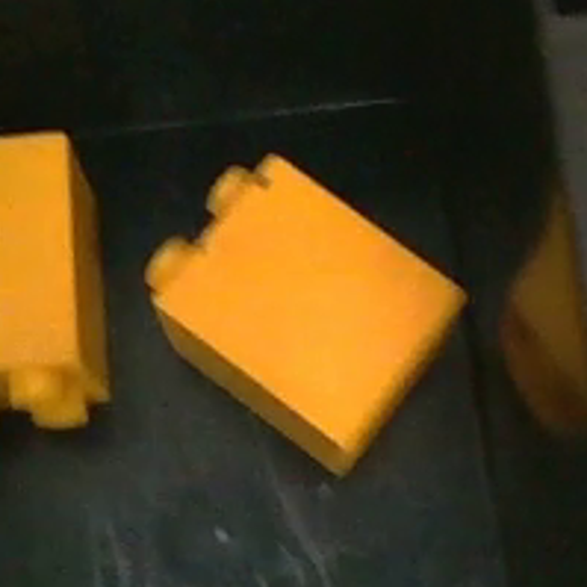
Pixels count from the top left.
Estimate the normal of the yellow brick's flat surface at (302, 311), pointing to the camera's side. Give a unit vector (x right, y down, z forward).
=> x=-0.03, y=-0.26, z=-0.97
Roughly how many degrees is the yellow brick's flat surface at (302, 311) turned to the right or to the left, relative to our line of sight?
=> To the left by 1 degree
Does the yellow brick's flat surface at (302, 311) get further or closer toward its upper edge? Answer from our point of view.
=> Further
